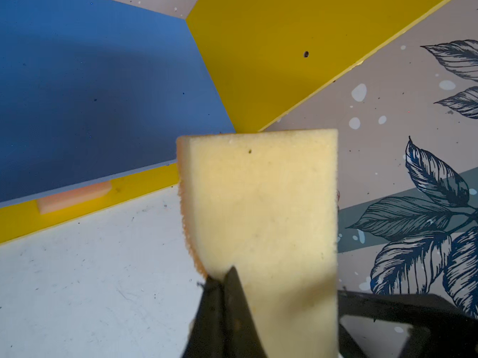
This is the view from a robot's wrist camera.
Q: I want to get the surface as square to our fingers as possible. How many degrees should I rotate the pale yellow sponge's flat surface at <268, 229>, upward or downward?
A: Turn it 22° down
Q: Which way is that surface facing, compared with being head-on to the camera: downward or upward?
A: Down
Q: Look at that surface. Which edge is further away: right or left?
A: Right
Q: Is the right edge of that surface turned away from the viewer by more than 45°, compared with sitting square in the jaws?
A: No
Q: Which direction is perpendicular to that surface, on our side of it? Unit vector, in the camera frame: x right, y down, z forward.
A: (0.49, 0.20, -0.85)
